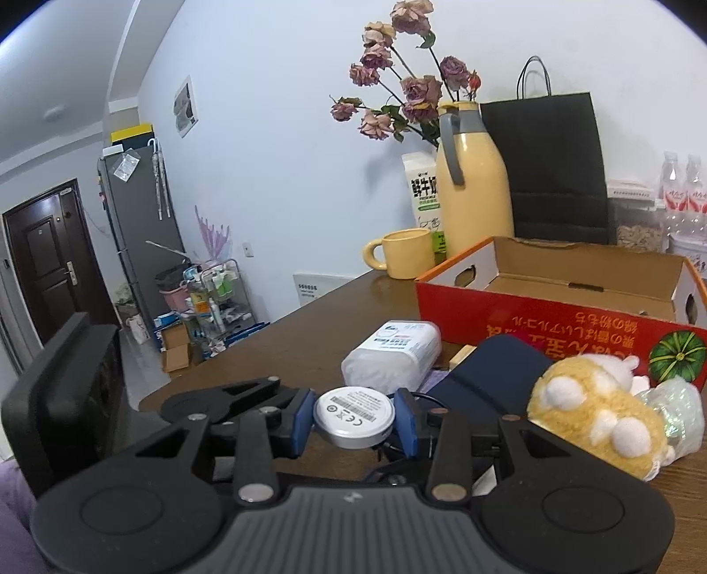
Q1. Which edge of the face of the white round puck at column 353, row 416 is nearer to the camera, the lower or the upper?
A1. the lower edge

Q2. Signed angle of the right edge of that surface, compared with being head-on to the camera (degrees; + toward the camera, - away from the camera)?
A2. 0

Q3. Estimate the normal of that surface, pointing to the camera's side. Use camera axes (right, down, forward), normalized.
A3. [0.00, -0.94, -0.35]

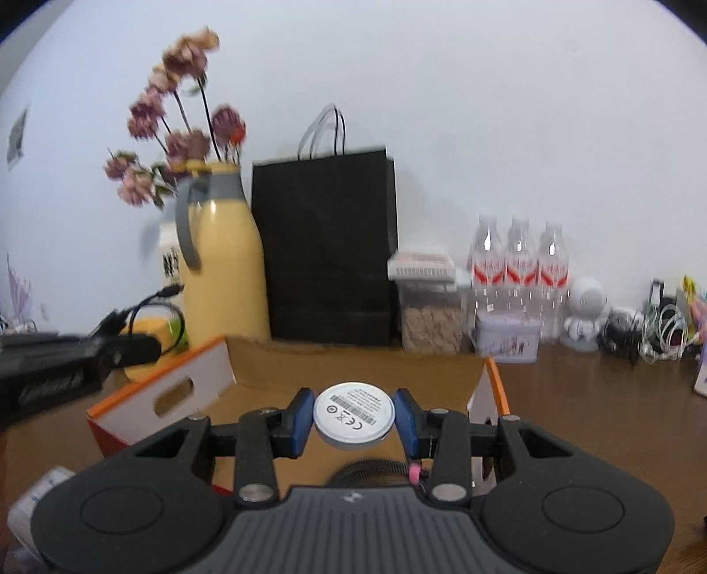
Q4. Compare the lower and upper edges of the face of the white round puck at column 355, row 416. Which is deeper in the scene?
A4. the upper edge

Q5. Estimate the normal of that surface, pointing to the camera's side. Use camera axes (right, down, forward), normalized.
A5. [0.00, -0.89, -0.45]

